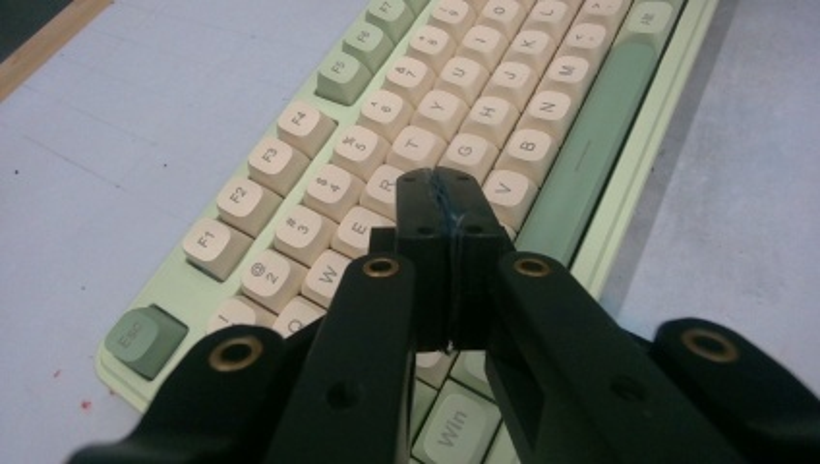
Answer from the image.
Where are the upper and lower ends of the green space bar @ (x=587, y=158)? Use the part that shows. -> (x=637, y=42) and (x=544, y=259)
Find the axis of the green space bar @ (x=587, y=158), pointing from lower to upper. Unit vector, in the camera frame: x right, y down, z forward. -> [0.47, -0.83, 0.31]
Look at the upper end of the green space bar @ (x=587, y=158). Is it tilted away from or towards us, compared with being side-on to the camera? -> Away
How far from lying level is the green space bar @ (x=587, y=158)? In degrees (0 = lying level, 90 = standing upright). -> 0°
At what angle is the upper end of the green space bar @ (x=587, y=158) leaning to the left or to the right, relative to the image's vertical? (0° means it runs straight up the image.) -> Right by 23°
